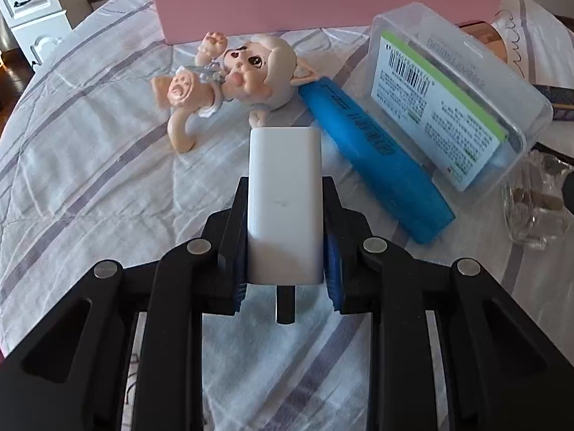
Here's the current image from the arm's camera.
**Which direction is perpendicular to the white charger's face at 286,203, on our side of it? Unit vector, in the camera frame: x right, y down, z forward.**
[0.01, -0.12, -0.99]

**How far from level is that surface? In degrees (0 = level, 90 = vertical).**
17 degrees

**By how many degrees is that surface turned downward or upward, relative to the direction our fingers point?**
42 degrees upward

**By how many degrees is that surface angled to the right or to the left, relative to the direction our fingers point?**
1 degree to the left

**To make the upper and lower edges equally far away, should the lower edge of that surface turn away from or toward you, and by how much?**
turn it 9 degrees away from me

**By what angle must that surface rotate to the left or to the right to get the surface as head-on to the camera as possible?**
0 degrees

